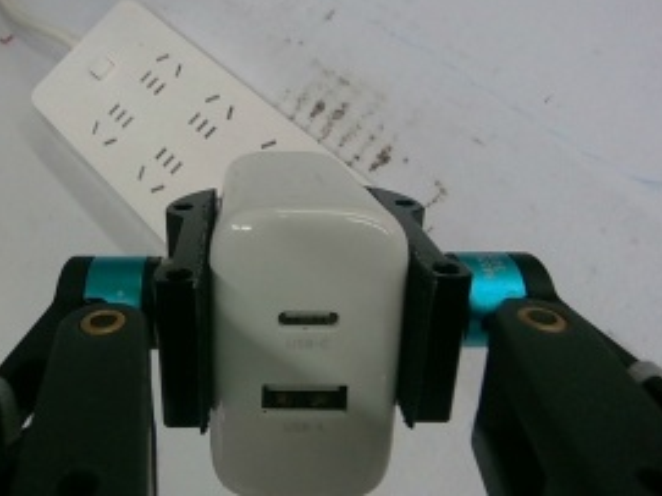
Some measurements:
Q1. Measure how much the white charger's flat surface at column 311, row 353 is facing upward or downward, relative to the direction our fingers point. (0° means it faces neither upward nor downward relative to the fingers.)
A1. 4 deg up

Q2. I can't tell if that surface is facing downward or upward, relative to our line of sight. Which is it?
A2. down

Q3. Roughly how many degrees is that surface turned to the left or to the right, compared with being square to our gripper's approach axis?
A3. 1 deg left

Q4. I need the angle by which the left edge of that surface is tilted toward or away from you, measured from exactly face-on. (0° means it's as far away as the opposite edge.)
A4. 7 deg toward

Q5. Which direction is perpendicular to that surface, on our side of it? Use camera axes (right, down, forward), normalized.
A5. (0.15, 0.32, -0.94)

